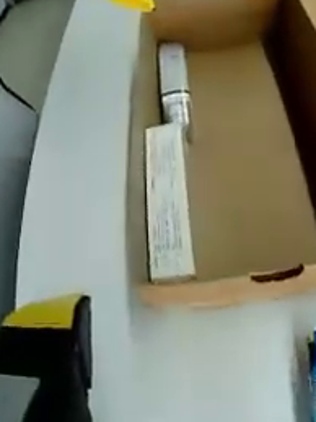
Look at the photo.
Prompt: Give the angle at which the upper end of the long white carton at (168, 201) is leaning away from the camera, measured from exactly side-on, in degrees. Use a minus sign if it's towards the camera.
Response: 28

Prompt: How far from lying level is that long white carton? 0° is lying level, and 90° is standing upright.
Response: 0°

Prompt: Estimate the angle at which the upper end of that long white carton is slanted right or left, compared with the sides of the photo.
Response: left by 4°

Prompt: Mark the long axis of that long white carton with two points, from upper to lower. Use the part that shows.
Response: (163, 123) and (174, 280)

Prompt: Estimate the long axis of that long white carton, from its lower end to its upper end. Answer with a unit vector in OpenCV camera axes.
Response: (-0.04, -0.90, 0.43)

